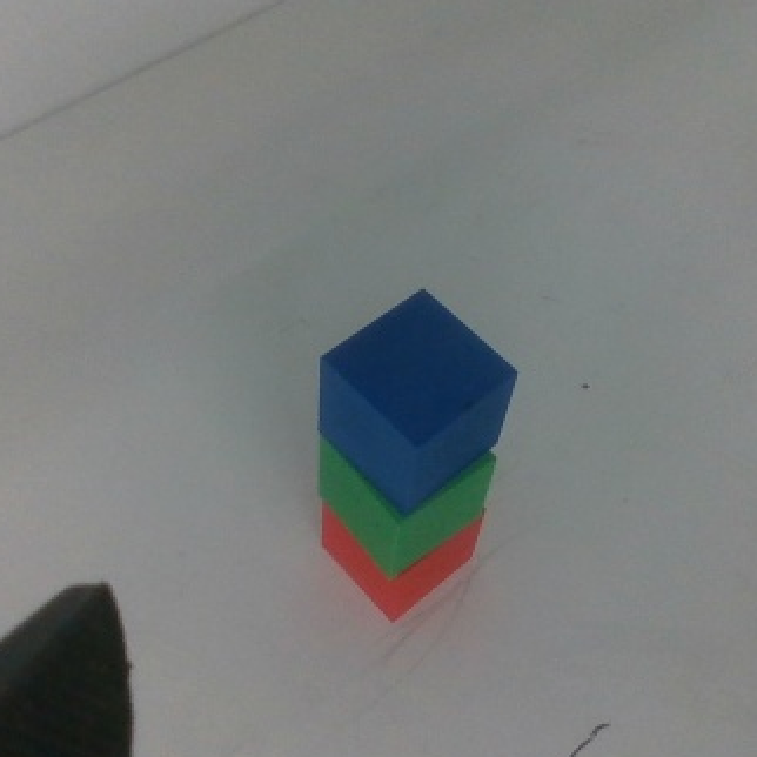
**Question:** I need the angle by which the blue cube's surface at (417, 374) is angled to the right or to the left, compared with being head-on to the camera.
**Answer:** Right by 3°.

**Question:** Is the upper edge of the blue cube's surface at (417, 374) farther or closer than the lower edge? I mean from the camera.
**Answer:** Farther.

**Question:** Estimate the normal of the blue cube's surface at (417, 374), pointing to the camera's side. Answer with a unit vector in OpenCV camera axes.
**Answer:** x=0.01, y=-0.47, z=-0.88

